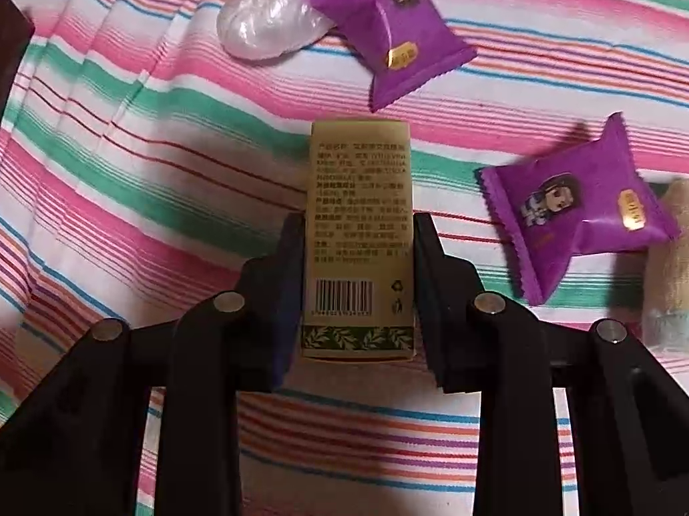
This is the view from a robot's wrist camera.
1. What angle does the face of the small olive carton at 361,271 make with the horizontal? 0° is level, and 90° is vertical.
4 deg
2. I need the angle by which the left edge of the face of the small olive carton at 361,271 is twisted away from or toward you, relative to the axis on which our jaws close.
away by 1 deg
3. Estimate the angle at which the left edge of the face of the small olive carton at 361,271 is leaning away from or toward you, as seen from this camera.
0 deg
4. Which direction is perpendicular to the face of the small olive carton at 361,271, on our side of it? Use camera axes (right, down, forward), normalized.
(-0.04, -0.10, -0.99)
